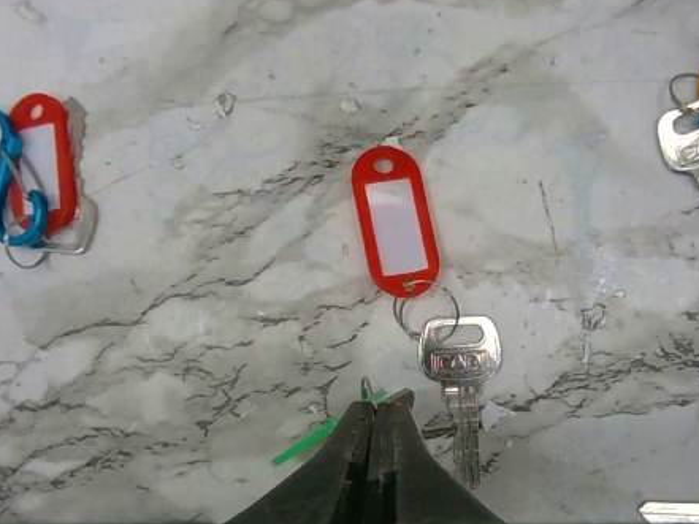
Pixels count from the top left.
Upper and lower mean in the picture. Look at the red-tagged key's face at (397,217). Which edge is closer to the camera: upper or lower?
The lower edge

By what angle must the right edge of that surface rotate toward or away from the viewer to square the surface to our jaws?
Turn it 7 deg away from the viewer

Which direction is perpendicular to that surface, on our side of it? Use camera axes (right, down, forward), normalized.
(-0.19, -0.16, -0.97)

